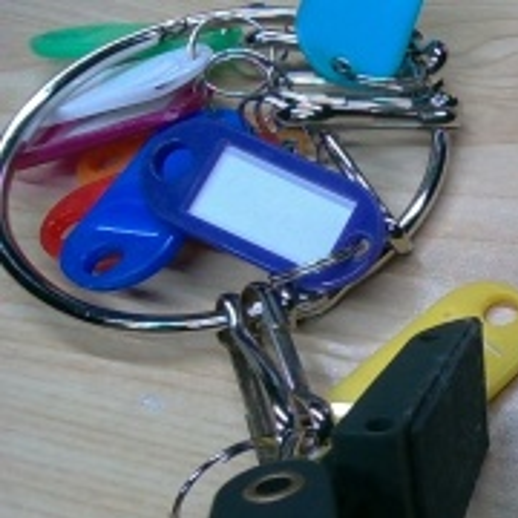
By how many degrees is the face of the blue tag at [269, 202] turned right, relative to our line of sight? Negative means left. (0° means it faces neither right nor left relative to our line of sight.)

-31

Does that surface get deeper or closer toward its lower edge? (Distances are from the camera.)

closer

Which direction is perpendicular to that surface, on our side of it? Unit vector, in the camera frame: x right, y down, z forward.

x=-0.50, y=-0.28, z=-0.82

